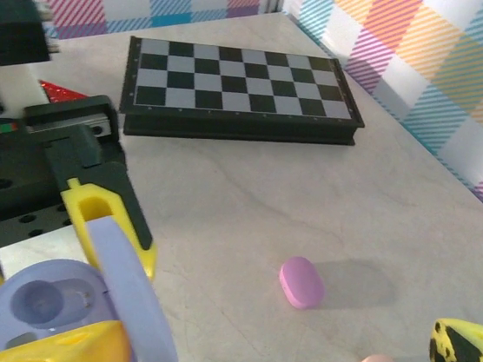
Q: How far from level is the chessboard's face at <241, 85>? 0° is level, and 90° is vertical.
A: 0 degrees.
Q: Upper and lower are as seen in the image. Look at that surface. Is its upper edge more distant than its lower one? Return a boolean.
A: True
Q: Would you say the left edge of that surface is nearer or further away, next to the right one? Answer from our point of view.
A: Nearer.
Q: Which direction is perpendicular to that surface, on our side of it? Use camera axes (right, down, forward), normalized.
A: [0.13, -0.61, -0.78]
